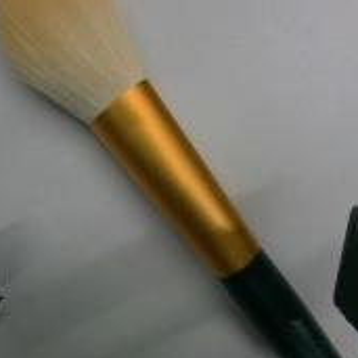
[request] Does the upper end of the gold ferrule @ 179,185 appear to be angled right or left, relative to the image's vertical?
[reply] Left.
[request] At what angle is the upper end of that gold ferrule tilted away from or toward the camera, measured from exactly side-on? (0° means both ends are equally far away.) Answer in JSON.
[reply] {"direction": "toward", "degrees": 6}
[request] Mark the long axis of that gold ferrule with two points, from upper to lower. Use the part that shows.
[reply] 114,100 and 243,267
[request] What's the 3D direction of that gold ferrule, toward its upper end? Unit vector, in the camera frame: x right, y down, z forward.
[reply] (-0.61, -0.79, -0.10)
